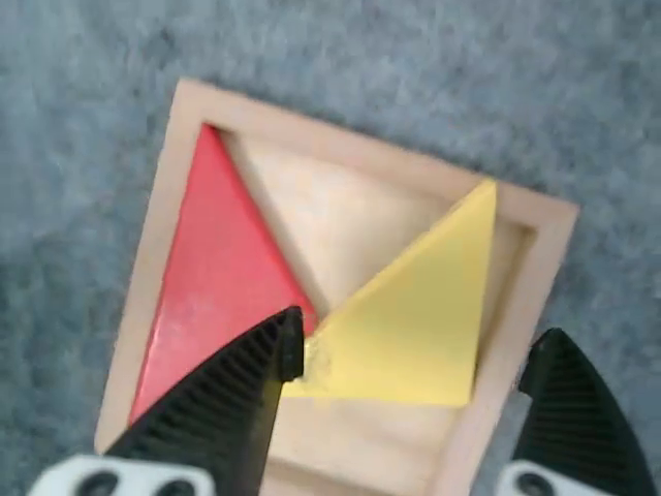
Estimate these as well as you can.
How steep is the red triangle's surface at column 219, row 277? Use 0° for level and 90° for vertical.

2 degrees

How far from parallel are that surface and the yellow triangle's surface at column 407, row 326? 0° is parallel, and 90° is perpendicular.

9 degrees

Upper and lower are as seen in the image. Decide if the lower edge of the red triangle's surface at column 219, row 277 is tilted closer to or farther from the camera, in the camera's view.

farther

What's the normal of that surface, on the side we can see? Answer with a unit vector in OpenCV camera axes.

[-0.07, 0.18, -0.98]

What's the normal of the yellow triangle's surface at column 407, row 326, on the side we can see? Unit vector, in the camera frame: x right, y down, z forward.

[-0.02, 0.32, -0.95]

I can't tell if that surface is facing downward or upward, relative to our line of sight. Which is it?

down

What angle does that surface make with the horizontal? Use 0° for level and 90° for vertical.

10 degrees

